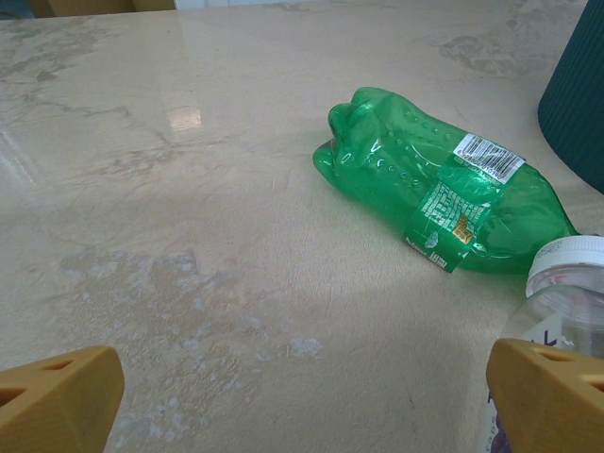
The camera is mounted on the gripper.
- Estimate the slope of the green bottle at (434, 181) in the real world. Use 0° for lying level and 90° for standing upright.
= 8 deg
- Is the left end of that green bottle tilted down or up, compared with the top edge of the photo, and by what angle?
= Up by 33 deg
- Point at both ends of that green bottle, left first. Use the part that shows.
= (329, 114) and (554, 259)
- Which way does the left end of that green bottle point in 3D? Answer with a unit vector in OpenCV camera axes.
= (-0.76, -0.59, 0.28)
